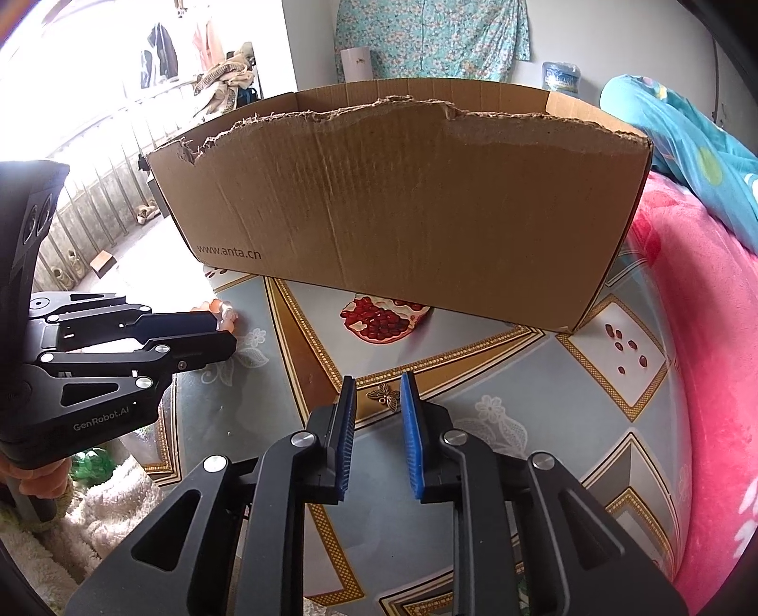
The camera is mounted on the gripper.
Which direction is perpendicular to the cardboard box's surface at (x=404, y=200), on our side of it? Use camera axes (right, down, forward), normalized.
[-0.33, 0.73, -0.59]
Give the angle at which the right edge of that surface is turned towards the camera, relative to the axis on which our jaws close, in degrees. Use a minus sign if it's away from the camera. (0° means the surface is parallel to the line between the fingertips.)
20
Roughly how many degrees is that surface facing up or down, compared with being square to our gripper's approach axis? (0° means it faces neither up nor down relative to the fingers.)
down by 37°
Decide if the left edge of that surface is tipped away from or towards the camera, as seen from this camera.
away
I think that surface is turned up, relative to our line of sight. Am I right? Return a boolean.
false
